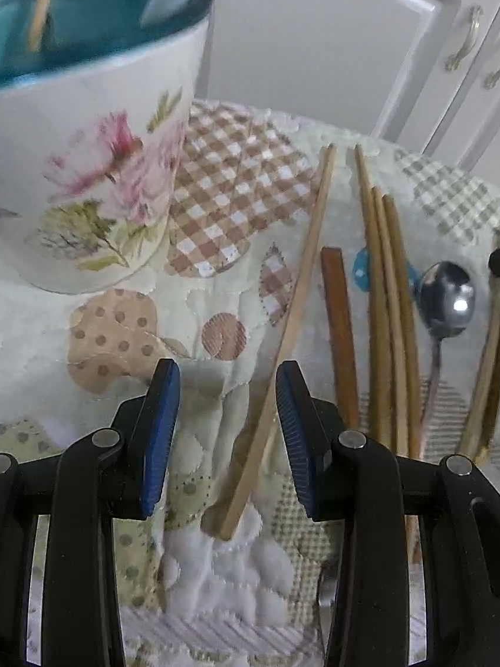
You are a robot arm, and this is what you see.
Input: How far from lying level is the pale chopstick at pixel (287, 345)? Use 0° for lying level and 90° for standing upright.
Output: 0 degrees.
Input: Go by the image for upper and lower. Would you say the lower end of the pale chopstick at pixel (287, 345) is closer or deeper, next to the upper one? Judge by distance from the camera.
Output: Closer.
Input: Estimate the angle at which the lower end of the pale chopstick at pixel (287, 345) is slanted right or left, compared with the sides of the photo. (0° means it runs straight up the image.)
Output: 15 degrees left.
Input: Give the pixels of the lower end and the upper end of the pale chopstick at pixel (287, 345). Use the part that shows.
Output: (226, 540) and (332, 144)
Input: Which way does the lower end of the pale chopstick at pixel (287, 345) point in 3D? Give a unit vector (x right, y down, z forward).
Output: (-0.28, 0.86, -0.42)
